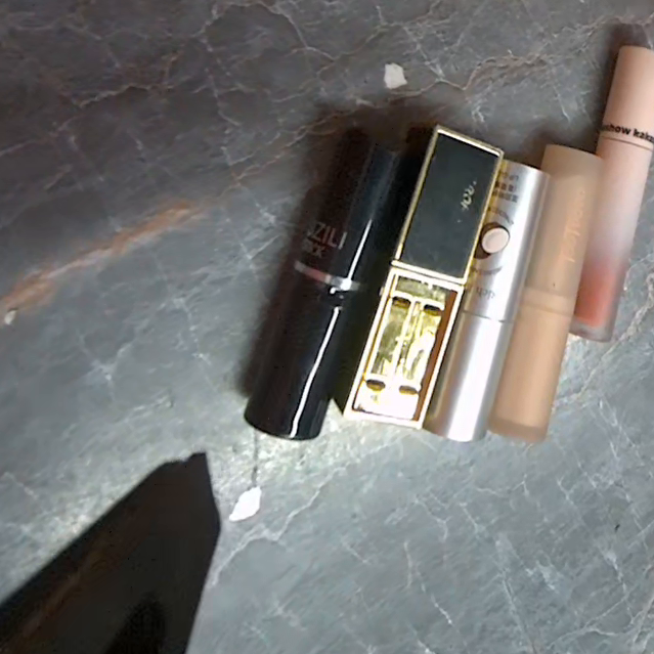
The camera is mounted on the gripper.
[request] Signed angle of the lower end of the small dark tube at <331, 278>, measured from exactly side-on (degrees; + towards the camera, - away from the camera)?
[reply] -7
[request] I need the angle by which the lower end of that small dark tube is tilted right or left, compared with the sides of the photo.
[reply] left by 18°
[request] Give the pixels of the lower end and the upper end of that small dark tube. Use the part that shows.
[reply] <281, 437> and <376, 137>
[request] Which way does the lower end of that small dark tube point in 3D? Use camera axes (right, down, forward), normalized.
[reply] x=-0.28, y=0.95, z=0.17
